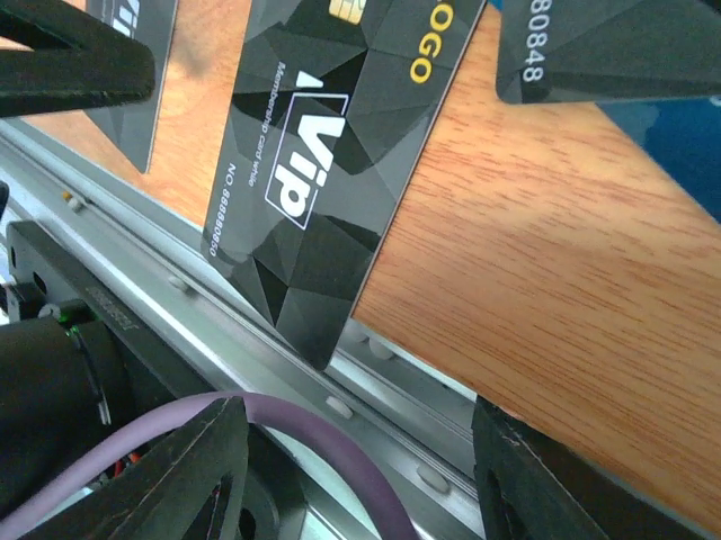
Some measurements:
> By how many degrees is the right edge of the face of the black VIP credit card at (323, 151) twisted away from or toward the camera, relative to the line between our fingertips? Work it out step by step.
Normal (right, down, forward): (-0.63, 0.16, -0.76)
Line between the fingertips: (1.00, 0.00, 0.00)
Result: toward by 39°
